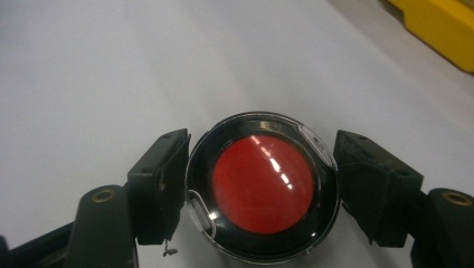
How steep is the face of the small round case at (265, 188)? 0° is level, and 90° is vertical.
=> 3°
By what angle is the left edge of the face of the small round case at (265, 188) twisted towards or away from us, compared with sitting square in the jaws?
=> Away from us by 3°
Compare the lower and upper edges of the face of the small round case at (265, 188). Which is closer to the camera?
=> The lower edge
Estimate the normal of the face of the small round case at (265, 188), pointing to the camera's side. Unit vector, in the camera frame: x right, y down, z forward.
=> [-0.05, -0.48, -0.88]
